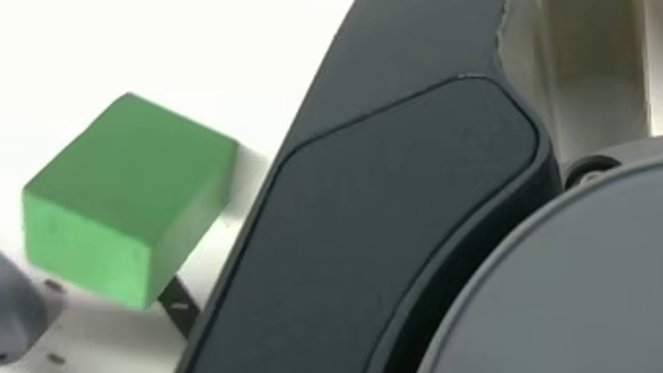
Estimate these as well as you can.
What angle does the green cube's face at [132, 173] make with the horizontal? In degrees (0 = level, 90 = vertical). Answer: 89°.
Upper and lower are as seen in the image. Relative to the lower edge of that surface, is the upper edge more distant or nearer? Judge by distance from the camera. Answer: More distant.
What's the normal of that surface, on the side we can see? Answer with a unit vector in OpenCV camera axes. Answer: [0.16, -0.52, -0.84]
